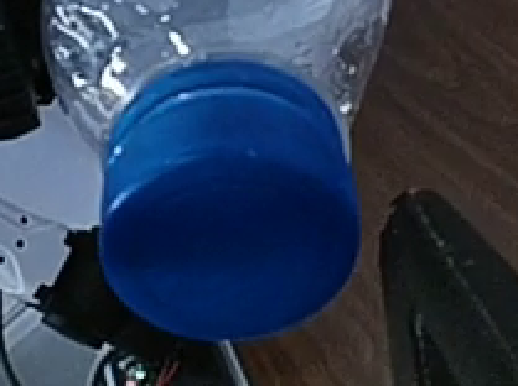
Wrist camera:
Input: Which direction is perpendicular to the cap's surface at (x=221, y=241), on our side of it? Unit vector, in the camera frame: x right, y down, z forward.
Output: (0.03, 0.57, -0.82)
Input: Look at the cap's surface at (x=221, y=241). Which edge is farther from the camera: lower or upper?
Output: lower
